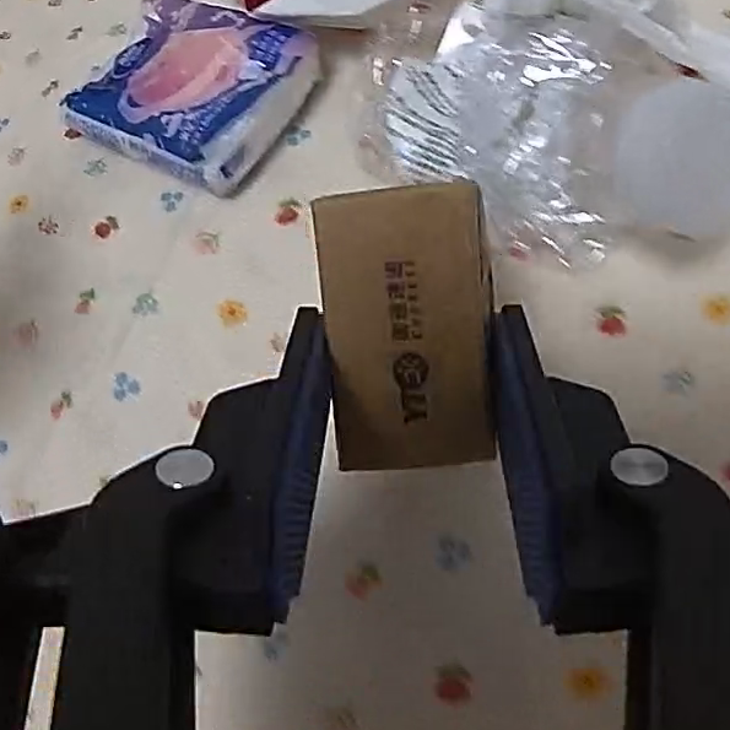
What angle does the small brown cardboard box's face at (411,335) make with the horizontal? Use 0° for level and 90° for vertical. 37°
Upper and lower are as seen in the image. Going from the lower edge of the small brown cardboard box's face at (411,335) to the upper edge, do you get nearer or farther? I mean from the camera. nearer
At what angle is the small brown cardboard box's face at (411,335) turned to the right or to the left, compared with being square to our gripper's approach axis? 6° left
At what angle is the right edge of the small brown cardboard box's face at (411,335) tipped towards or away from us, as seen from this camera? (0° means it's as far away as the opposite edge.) 5° towards
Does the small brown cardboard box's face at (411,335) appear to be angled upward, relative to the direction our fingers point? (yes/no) yes
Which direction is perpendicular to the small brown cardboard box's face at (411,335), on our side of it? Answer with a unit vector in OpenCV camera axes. [-0.15, 0.22, -0.96]
